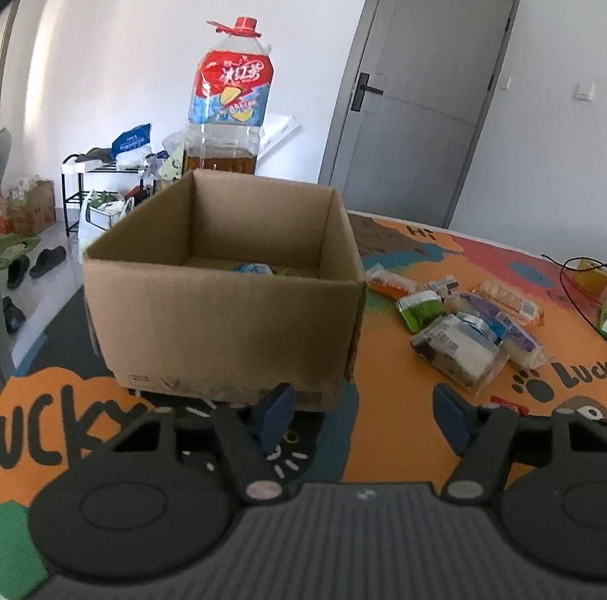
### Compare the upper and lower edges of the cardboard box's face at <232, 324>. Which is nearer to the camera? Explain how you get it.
Normal (right, down, forward): [-0.02, 0.53, -0.85]
Result: the upper edge

